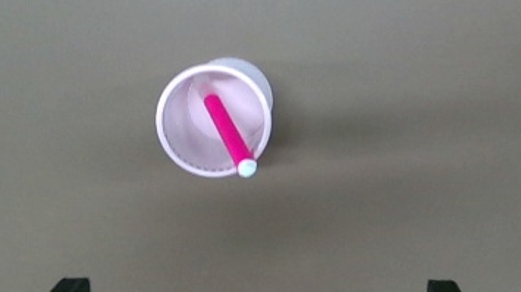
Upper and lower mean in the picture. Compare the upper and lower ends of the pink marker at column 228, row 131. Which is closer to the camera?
the lower end
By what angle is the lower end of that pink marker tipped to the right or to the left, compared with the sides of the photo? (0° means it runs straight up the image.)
28° to the right
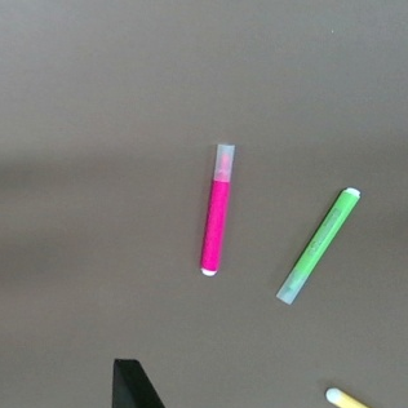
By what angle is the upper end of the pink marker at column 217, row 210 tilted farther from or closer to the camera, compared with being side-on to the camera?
12° closer to the camera
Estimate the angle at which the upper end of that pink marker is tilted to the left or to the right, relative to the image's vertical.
8° to the right
